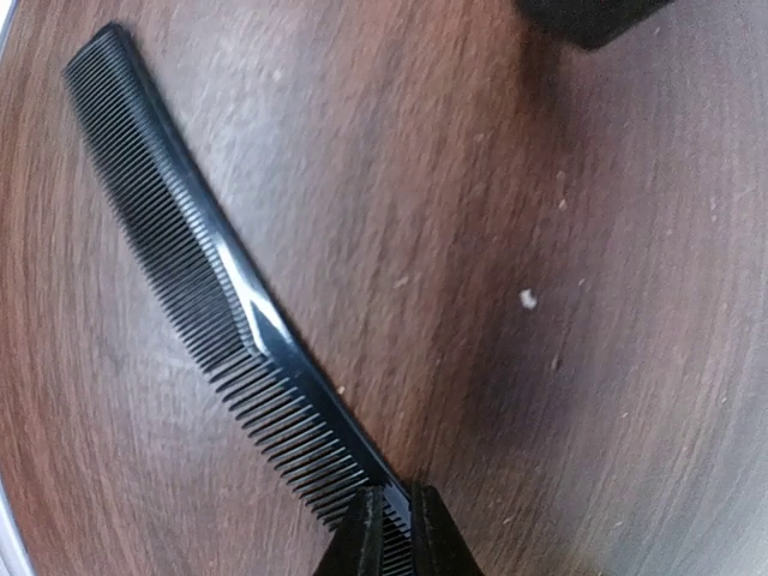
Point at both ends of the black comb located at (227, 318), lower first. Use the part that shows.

(423, 563) and (80, 38)

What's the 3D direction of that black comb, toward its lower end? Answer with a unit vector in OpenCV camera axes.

(0.51, 0.84, 0.18)

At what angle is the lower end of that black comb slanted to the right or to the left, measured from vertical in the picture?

33° right

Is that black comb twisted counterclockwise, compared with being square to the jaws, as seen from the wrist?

yes

